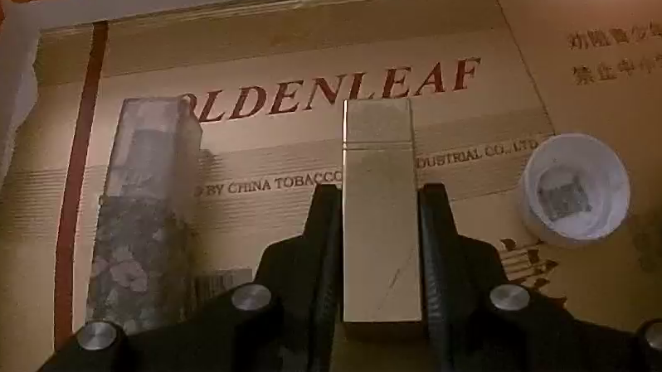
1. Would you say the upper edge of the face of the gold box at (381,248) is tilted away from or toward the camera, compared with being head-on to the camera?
Away from the camera
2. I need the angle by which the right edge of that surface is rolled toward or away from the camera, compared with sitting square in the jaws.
Toward the camera by 2°
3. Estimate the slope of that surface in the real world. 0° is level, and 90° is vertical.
3°
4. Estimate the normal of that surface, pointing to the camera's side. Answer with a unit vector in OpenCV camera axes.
[-0.11, -0.38, -0.92]
